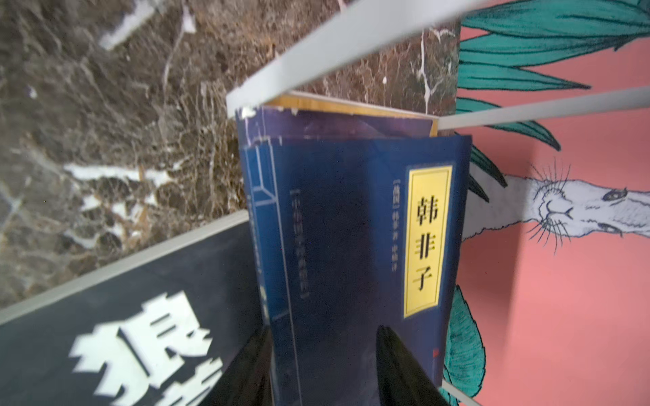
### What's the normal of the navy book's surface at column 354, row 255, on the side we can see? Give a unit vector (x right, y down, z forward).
(0.48, 0.15, -0.86)

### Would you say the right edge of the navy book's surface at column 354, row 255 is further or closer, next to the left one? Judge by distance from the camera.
Further

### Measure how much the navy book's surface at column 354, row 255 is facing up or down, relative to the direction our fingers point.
Up by 15 degrees

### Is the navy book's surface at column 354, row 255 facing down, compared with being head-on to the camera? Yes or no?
Yes

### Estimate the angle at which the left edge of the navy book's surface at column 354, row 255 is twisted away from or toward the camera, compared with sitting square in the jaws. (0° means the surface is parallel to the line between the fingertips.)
Toward the camera by 27 degrees

